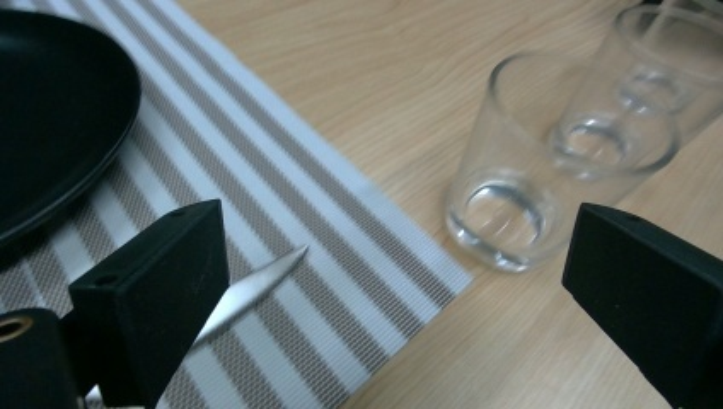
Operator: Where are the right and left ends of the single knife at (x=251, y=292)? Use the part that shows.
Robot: (x=306, y=246) and (x=188, y=344)
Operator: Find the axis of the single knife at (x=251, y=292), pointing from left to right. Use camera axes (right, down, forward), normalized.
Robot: [0.67, -0.56, 0.49]
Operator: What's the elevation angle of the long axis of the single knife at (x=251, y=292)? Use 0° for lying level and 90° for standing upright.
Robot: 1°.
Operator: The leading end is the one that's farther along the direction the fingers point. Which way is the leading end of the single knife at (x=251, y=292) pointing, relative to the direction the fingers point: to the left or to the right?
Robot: To the right.
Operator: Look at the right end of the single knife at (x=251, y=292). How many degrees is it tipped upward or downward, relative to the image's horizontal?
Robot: 40° upward.
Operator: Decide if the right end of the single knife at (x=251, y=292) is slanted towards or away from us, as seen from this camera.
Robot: Away from us.
